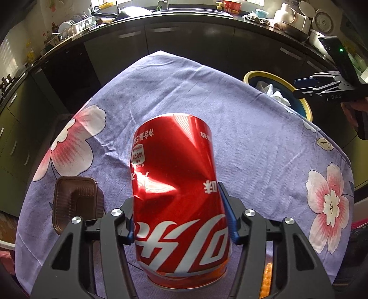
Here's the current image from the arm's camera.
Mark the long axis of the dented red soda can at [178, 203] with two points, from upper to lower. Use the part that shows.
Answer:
[171, 113] and [186, 290]
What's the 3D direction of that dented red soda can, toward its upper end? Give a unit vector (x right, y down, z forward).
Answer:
(-0.09, -0.87, 0.48)
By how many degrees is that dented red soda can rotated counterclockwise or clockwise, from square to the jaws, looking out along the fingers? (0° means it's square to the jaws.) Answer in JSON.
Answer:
{"direction": "counterclockwise", "degrees": 7}
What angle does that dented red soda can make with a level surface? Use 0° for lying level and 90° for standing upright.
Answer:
0°
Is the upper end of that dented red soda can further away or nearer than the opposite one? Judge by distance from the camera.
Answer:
further away
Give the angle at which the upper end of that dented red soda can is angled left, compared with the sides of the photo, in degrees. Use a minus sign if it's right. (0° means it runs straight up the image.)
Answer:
5
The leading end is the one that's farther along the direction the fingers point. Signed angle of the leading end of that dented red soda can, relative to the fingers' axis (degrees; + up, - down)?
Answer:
46
